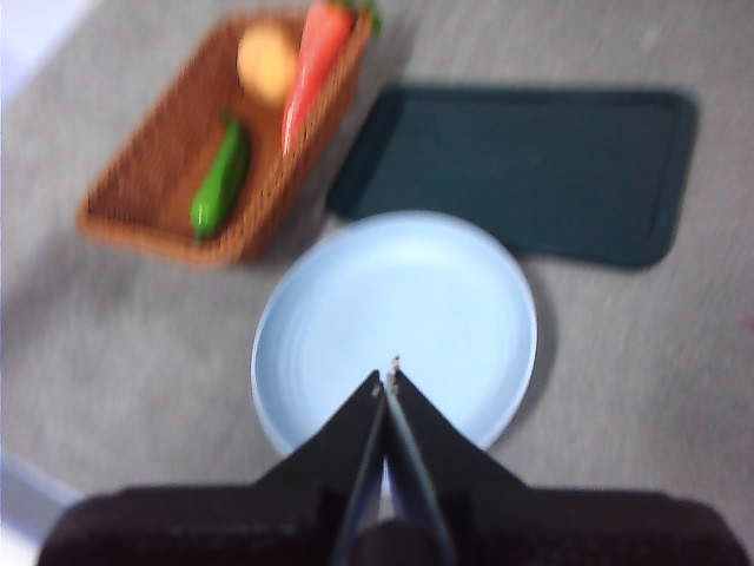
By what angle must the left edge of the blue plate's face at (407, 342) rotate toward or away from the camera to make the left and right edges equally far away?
turn it toward the camera by 18°

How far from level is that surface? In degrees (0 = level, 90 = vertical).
1°

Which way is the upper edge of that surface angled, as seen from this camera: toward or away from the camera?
away

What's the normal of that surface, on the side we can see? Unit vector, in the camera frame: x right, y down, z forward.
x=-0.33, y=-0.46, z=-0.82

